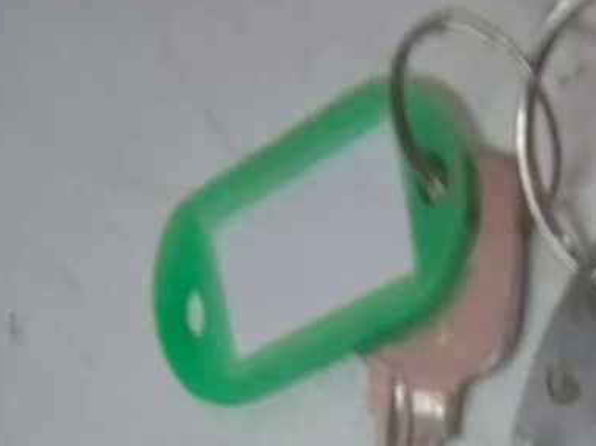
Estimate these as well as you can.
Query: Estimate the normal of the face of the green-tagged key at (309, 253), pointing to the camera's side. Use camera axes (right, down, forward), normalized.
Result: [-0.70, -0.23, -0.67]
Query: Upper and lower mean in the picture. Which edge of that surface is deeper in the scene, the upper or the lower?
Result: the upper edge
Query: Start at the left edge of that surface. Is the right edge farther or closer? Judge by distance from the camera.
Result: closer
